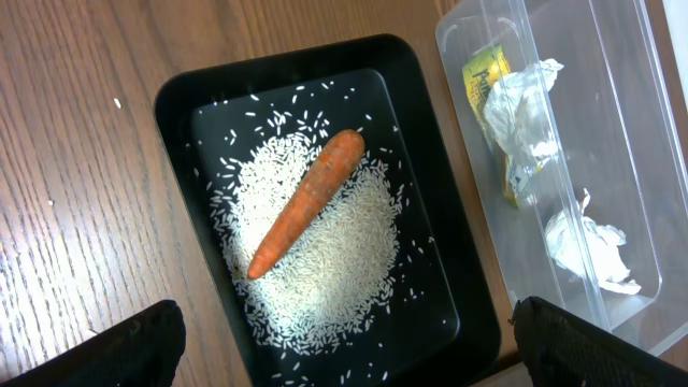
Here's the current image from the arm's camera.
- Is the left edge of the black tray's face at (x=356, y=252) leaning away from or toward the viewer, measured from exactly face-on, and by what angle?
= 21 degrees toward
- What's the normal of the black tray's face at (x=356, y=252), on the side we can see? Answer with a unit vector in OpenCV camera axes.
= [0.33, -0.04, -0.94]
